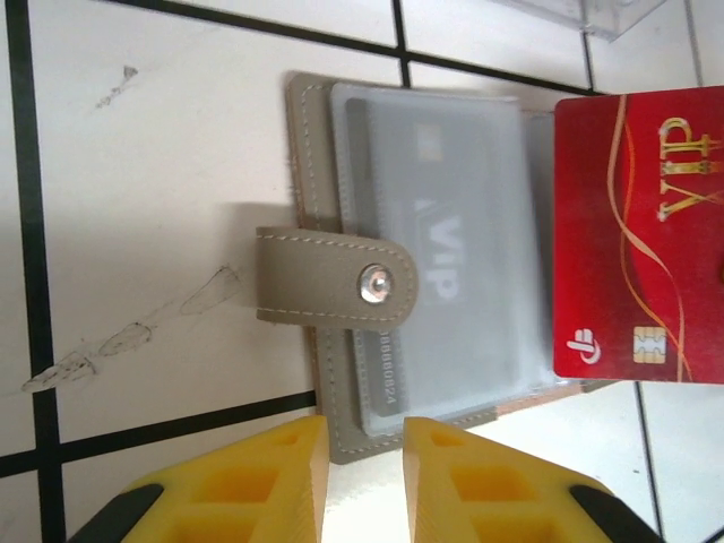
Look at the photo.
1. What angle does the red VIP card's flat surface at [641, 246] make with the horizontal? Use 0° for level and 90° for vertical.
48 degrees
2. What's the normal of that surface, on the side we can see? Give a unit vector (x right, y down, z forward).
[-0.32, 0.04, -0.95]
